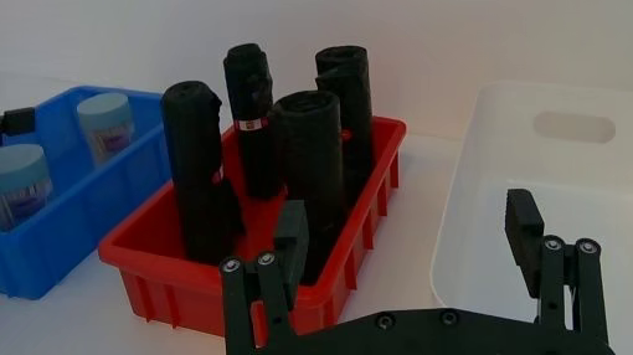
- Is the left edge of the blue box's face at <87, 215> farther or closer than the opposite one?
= closer
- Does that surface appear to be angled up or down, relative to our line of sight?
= down
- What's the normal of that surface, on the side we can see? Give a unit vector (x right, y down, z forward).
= x=0.93, y=0.23, z=-0.29
